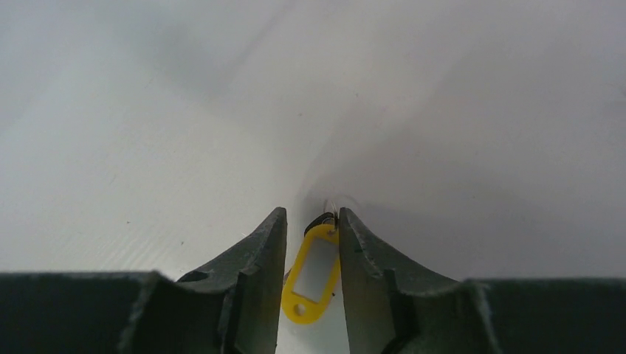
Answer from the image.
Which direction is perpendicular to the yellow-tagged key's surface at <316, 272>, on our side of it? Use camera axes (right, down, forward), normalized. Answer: x=-0.19, y=-0.25, z=-0.95
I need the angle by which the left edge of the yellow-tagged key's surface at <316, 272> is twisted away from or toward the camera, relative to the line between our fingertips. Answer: away from the camera by 11 deg
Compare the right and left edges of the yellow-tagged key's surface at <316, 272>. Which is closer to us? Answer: the right edge
